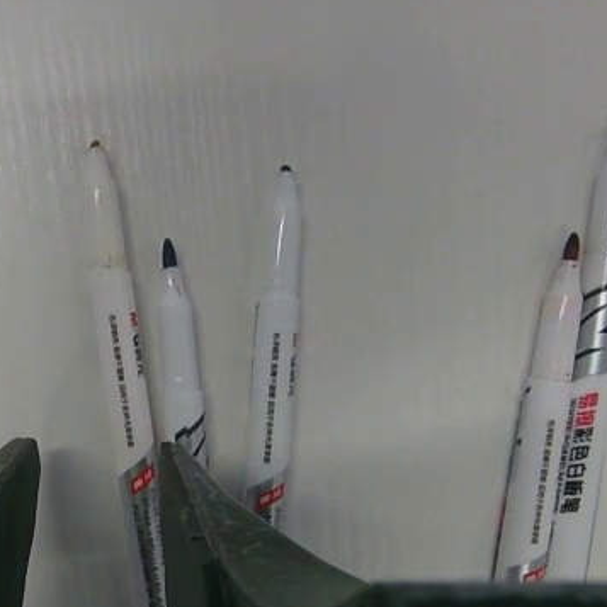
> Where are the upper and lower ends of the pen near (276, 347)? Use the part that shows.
(290, 165) and (261, 523)
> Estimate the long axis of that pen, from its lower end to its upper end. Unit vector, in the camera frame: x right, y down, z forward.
x=0.06, y=-0.99, z=0.09
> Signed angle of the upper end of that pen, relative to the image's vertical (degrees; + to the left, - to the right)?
-5
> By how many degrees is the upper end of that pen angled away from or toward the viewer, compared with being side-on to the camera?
away from the viewer by 2°
